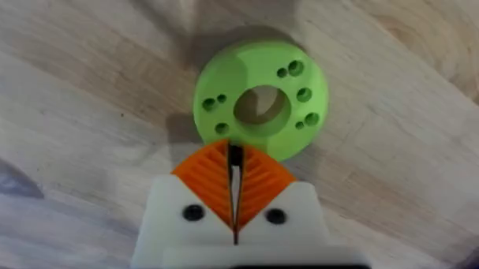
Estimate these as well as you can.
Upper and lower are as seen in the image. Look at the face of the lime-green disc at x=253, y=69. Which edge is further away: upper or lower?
The lower edge.
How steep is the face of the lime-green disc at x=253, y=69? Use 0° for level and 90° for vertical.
0°.
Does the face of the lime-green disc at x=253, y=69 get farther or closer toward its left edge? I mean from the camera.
Closer.
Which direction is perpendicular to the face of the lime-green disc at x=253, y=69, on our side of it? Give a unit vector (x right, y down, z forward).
x=0.11, y=0.47, z=-0.88
